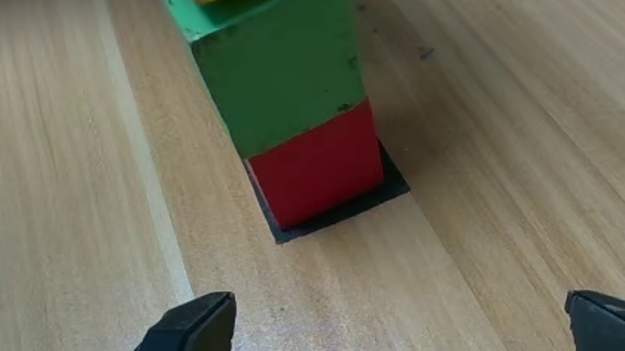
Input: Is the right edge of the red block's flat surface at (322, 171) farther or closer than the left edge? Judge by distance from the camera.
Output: farther
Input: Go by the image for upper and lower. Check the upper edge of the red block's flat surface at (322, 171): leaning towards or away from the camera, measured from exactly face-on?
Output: towards the camera
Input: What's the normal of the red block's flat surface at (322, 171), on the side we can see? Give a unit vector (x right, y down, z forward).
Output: x=0.36, y=0.63, z=-0.69
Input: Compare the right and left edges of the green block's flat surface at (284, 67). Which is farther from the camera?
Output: the right edge
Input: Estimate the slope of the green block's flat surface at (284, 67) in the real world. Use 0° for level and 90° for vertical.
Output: 90°
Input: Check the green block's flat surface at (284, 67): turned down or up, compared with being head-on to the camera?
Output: down
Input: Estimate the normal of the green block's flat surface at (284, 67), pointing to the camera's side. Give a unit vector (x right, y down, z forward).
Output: x=0.38, y=0.63, z=-0.68
